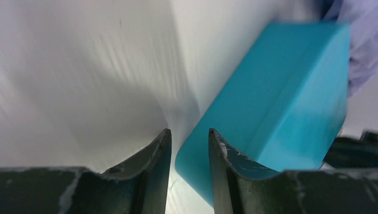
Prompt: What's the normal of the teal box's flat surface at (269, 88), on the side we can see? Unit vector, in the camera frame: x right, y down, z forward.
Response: (-0.52, -0.46, -0.72)

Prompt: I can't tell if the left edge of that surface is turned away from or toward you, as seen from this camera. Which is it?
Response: away

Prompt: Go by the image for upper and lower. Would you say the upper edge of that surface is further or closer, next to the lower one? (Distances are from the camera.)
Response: further

